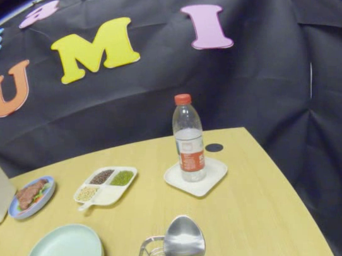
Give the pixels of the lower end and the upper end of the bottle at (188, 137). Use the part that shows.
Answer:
(195, 181) and (181, 94)
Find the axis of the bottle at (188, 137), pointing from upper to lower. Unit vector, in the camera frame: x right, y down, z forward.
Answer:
[0.16, 0.96, 0.22]
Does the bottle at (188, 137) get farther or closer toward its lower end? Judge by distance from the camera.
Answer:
farther
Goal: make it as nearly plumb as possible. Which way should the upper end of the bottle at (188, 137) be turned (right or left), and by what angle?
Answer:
turn it left by 1 degree
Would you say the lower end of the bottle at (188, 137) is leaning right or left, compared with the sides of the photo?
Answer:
right
